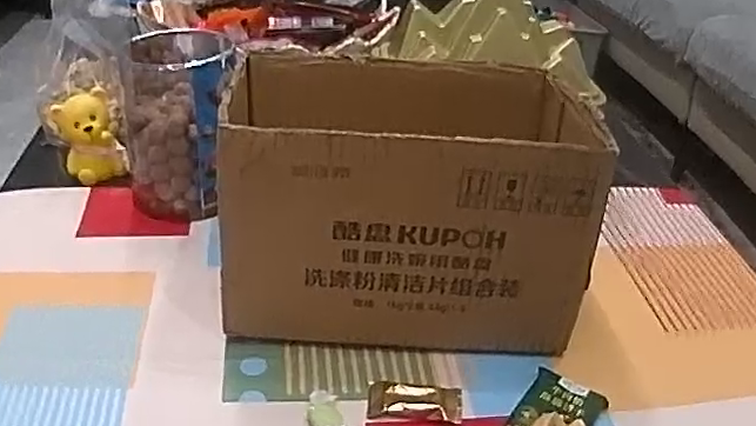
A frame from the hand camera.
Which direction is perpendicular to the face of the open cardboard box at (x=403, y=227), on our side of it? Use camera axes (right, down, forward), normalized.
(0.03, 0.50, -0.86)
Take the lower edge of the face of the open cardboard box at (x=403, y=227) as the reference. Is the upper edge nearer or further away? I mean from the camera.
Nearer.
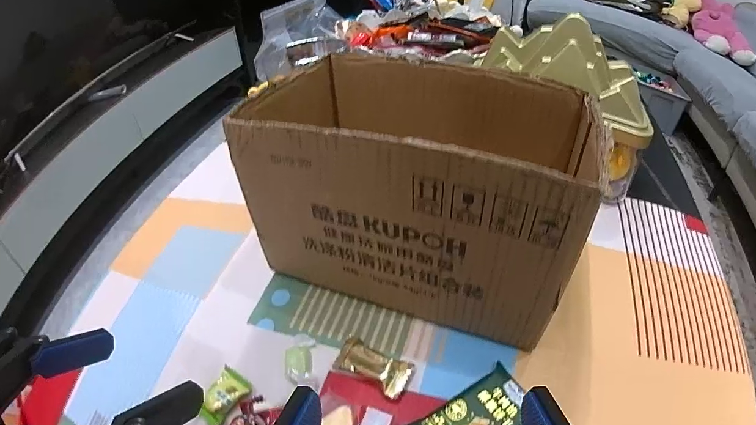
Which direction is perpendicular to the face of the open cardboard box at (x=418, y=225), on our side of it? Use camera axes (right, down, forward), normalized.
(-0.42, 0.61, -0.67)
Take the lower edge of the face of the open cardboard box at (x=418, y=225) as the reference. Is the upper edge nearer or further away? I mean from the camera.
Nearer.
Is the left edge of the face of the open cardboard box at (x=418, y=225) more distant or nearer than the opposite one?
More distant.
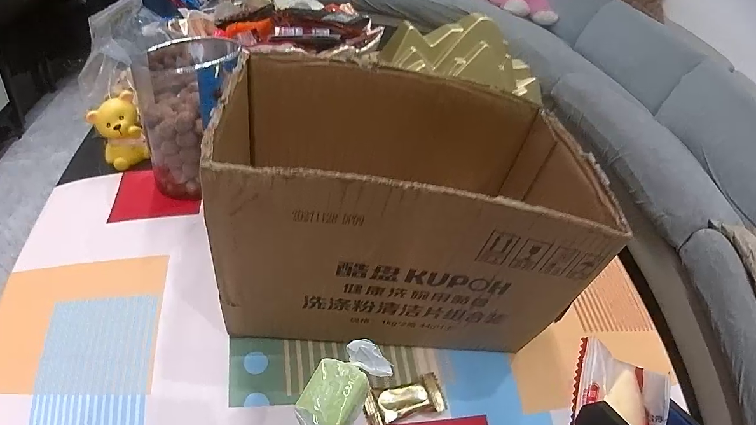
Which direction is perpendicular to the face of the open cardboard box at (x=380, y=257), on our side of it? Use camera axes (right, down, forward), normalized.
(0.06, 0.69, -0.72)
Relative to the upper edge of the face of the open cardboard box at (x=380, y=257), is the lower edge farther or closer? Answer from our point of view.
Farther.
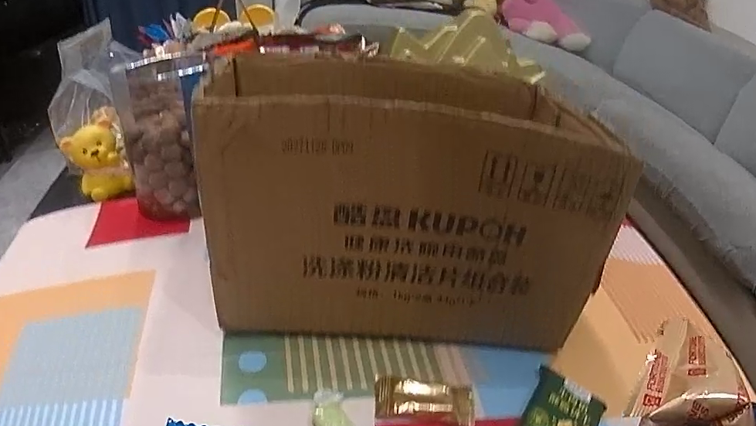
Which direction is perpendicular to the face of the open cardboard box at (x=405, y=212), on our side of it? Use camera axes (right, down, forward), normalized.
(0.09, 0.49, -0.87)
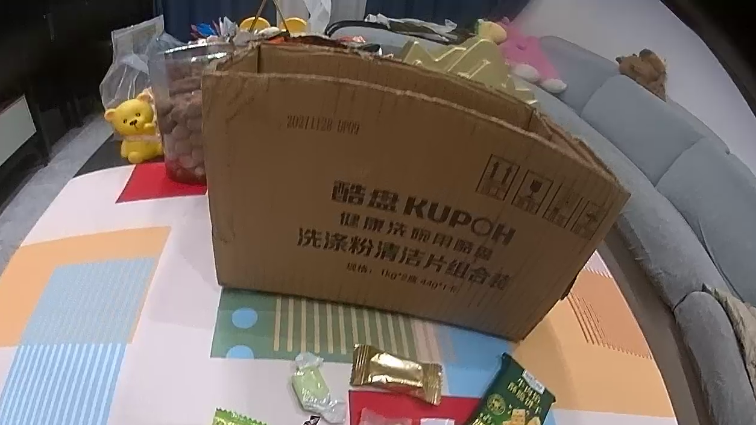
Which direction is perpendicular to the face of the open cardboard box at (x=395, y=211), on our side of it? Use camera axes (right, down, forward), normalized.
(0.03, 0.54, -0.84)
